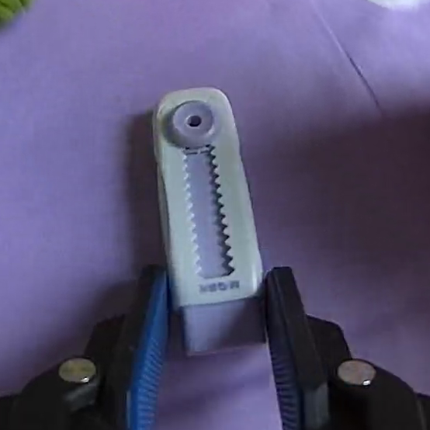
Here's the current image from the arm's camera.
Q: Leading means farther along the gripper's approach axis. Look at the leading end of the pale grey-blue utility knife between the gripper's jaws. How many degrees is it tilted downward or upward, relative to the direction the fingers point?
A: upward by 48 degrees
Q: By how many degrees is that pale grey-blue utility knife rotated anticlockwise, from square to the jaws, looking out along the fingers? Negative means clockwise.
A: 9
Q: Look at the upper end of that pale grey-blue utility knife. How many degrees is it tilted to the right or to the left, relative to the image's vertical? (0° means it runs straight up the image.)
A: to the left by 6 degrees
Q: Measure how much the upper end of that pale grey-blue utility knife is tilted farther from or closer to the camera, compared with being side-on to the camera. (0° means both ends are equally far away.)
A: farther from the camera by 21 degrees
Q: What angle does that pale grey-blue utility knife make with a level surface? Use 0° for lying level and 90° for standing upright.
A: 3 degrees
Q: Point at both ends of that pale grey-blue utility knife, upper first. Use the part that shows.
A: (194,88) and (223,352)
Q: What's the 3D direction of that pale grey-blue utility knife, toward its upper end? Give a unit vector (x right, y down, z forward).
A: [-0.11, -0.93, 0.35]
